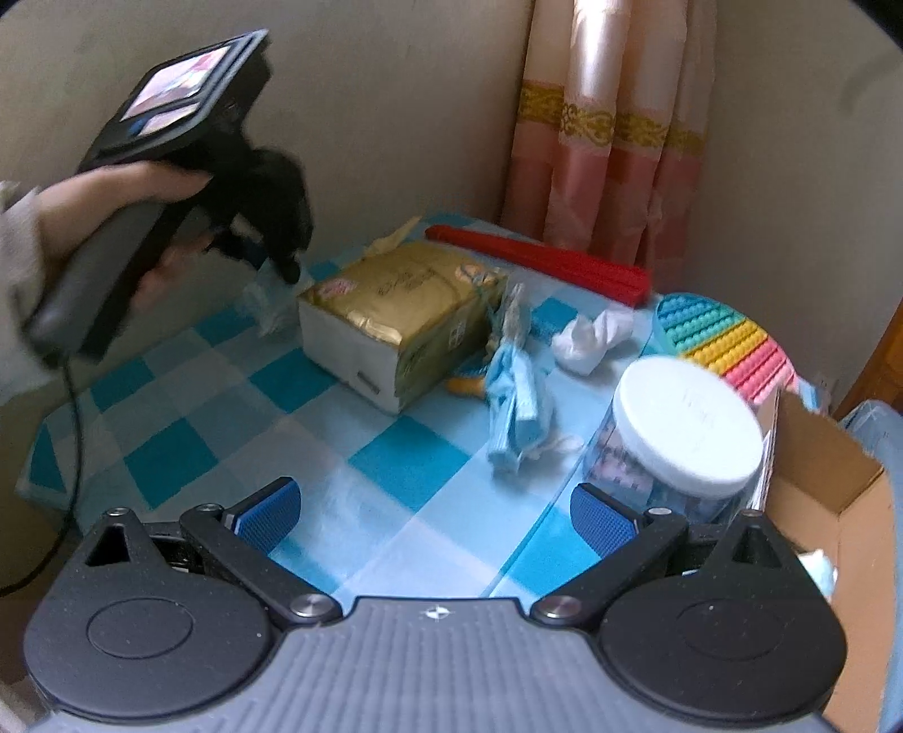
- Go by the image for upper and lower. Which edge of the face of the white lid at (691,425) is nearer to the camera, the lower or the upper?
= Lower.
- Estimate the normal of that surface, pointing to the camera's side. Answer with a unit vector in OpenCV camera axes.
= x=0.07, y=-0.76, z=-0.65
